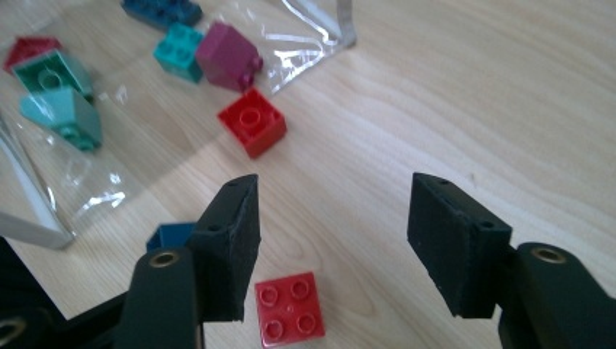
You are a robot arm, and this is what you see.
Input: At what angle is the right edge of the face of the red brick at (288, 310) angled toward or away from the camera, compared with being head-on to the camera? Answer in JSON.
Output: {"direction": "toward", "degrees": 5}
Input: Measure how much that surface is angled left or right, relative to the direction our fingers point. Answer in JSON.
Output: {"direction": "left", "degrees": 3}
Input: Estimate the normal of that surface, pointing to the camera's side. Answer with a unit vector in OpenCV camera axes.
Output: x=-0.04, y=-0.36, z=-0.93
